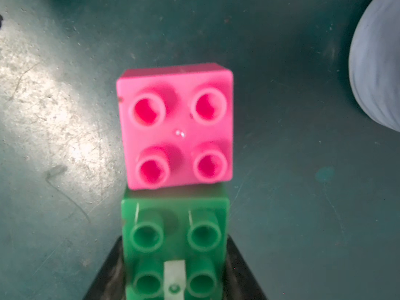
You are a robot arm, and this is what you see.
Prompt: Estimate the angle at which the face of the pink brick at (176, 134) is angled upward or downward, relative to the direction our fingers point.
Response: Up by 15 degrees

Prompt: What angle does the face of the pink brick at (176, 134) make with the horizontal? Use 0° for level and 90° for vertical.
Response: 5 degrees

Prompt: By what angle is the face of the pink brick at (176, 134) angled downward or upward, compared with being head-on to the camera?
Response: Down by 16 degrees

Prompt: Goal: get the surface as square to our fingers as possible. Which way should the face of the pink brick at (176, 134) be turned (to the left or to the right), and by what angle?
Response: Turn it left by 2 degrees

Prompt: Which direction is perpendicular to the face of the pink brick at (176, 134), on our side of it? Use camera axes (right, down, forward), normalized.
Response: x=0.15, y=0.33, z=-0.93

